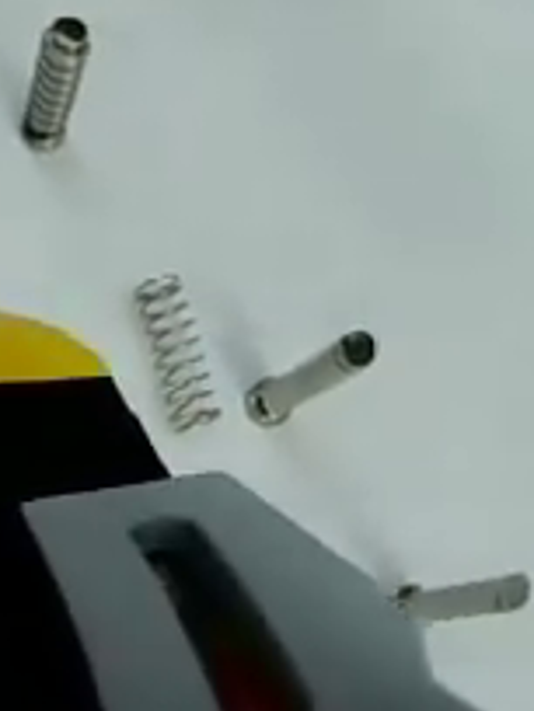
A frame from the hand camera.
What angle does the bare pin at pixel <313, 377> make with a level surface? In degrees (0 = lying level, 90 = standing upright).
89°
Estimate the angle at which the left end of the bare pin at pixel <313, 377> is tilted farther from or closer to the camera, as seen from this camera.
Farther from the camera by 58°
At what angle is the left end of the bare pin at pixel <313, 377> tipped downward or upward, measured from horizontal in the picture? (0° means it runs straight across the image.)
Downward by 30°
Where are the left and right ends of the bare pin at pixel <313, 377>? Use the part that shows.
<249, 412> and <375, 340>
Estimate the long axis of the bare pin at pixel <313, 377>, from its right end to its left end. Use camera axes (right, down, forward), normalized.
(-0.43, 0.27, 0.86)
